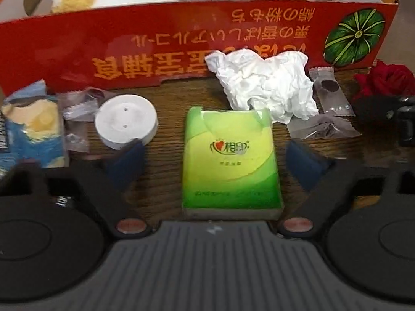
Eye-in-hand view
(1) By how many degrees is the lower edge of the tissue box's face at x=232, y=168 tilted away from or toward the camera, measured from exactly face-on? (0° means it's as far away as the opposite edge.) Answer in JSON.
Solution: {"direction": "toward", "degrees": 29}
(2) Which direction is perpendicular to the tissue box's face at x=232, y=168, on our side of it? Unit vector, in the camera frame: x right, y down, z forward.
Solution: x=0.04, y=-0.51, z=-0.86
